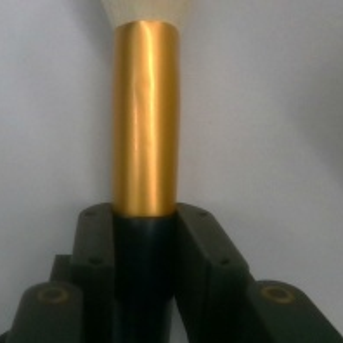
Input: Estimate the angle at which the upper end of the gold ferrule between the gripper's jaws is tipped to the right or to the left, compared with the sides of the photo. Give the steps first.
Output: Ends: upper <144, 21>; lower <146, 215>
Result: 0°
